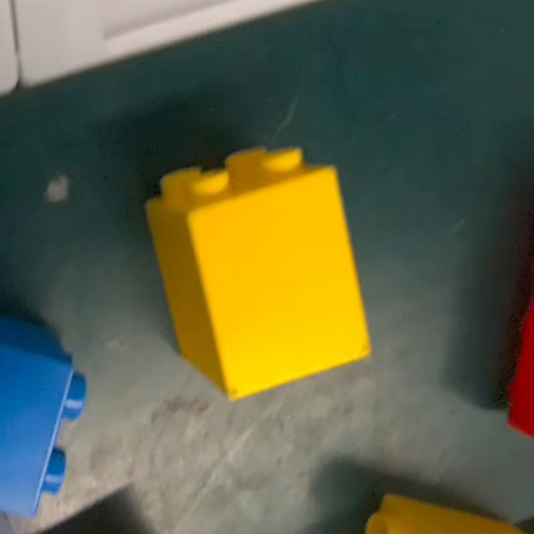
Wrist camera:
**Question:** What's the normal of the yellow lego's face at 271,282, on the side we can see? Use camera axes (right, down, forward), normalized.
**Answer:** [0.40, 0.20, -0.89]

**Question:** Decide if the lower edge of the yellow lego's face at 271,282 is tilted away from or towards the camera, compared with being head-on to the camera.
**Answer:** away from the camera

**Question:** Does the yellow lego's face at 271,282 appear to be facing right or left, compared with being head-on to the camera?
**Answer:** right

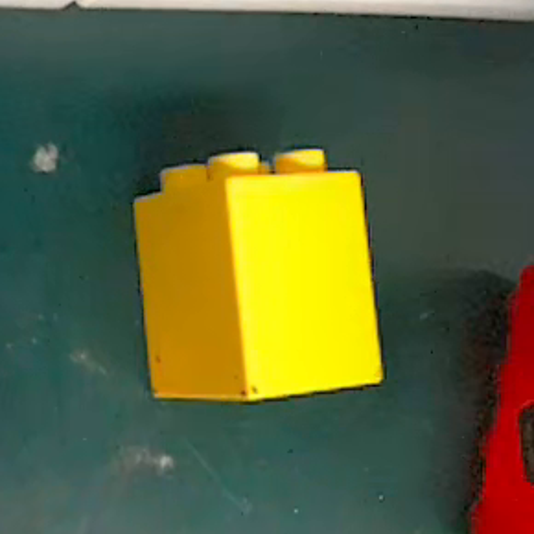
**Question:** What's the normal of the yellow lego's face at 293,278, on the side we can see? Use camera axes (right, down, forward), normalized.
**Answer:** [0.63, -0.03, -0.78]

